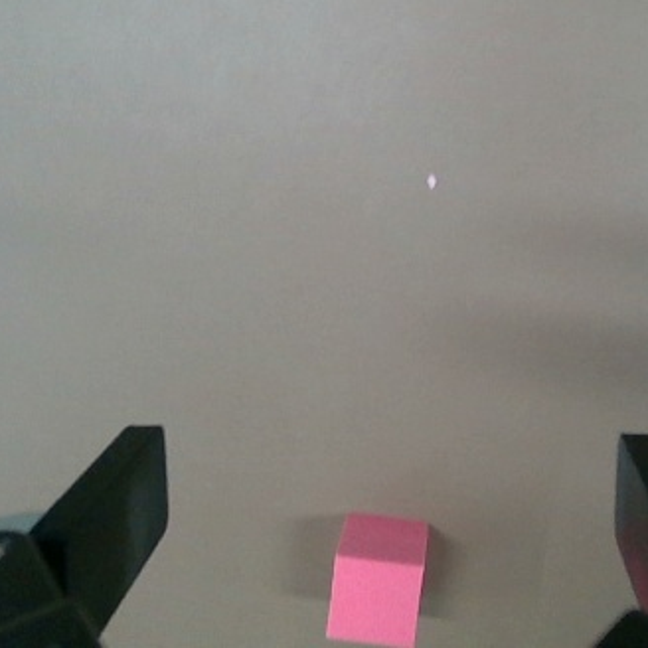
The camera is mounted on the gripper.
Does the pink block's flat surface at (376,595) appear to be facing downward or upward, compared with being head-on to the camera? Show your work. Normal (right, down, forward): x=-0.17, y=0.25, z=-0.95
Result: downward
